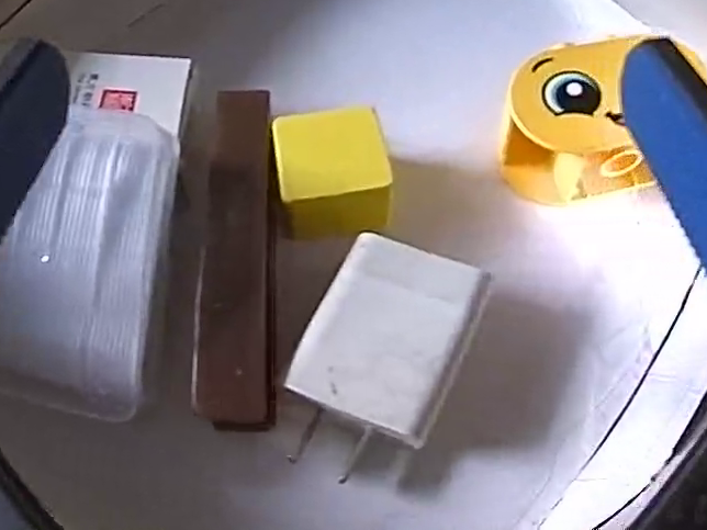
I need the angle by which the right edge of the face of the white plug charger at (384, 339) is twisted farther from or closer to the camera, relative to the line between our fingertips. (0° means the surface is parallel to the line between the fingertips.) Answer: 2° closer
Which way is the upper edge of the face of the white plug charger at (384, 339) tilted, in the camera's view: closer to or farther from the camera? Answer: farther
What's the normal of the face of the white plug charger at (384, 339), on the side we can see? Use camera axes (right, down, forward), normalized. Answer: [-0.02, -0.41, -0.91]
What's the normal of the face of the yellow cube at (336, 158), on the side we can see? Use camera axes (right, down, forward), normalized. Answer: [-0.01, -0.39, -0.92]
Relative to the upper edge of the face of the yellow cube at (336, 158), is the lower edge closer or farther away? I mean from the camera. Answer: closer
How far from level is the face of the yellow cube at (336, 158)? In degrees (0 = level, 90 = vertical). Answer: 2°
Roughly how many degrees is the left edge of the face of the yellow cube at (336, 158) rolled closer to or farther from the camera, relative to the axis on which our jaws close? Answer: 2° farther
